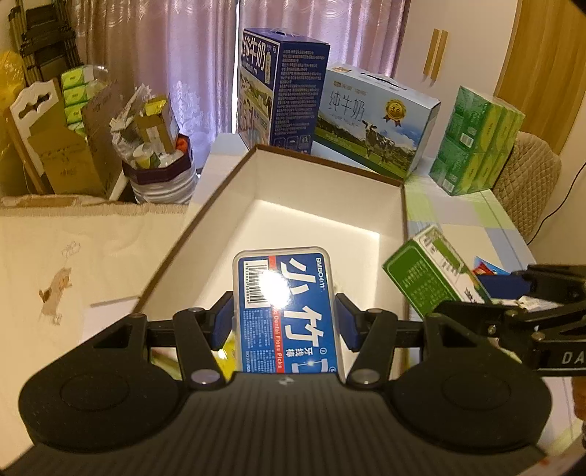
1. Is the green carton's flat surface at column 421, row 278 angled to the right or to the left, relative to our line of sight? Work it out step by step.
Normal (right, down, forward): (-0.62, 0.10, -0.78)
Result: To the left
